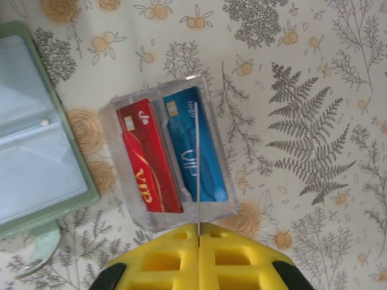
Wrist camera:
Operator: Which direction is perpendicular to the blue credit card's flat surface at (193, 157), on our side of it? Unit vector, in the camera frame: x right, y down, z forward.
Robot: (-0.39, 0.22, -0.90)
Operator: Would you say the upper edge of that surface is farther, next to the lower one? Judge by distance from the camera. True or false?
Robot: False
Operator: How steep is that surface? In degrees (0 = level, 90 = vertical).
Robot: 35°
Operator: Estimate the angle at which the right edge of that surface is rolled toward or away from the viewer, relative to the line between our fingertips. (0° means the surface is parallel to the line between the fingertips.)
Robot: Toward by 23°
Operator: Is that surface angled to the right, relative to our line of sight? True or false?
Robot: False
